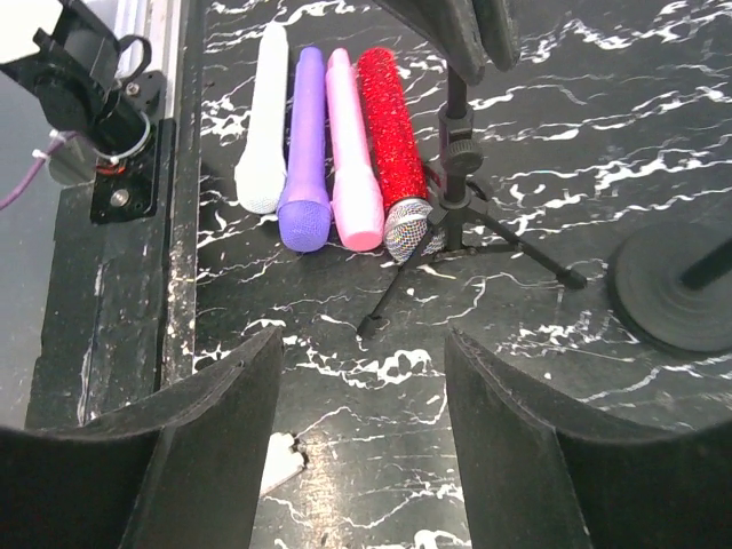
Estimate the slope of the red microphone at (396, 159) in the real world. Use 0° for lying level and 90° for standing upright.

2 deg.

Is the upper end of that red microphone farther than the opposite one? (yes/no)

Yes.

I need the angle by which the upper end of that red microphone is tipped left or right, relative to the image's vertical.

11 deg left.

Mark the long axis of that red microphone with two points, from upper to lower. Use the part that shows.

(376, 47) and (415, 260)

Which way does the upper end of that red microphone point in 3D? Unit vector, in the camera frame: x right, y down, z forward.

(-0.12, -0.89, 0.43)

